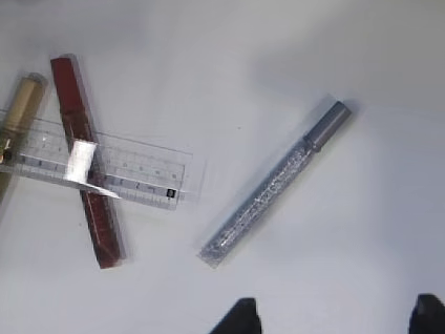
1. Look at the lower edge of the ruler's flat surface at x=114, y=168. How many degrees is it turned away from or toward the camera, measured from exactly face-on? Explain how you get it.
Normal (right, down, forward): (-0.21, -0.02, -0.98)
Result: Toward by 1 deg
